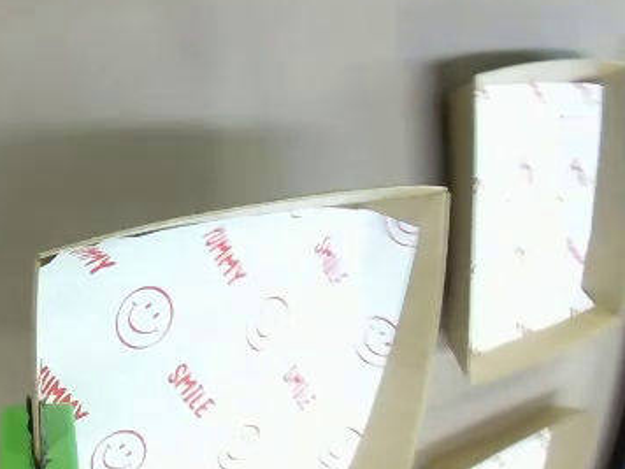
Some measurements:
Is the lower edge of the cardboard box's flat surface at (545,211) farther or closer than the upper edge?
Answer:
farther
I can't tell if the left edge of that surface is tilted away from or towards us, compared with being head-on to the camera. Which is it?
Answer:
towards us
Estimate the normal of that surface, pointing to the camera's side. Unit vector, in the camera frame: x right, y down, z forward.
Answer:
(0.46, 0.23, -0.86)
